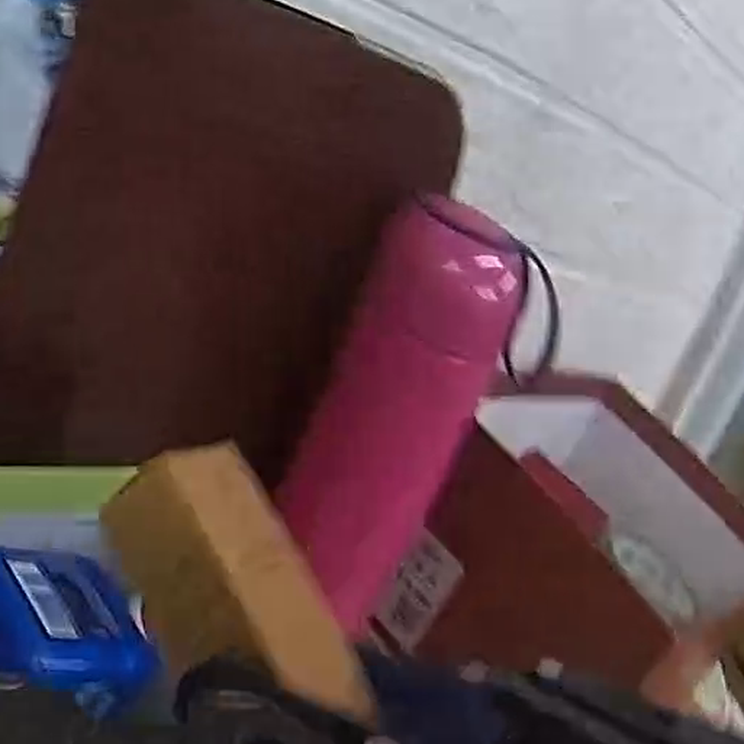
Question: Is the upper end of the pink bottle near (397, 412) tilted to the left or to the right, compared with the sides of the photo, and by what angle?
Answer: 23 degrees right

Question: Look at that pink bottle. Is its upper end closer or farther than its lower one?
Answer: Closer

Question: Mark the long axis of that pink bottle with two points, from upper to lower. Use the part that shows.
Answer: (473, 209) and (303, 607)

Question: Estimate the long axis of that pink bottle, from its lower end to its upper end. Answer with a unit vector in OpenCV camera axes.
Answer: x=0.39, y=-0.87, z=-0.29

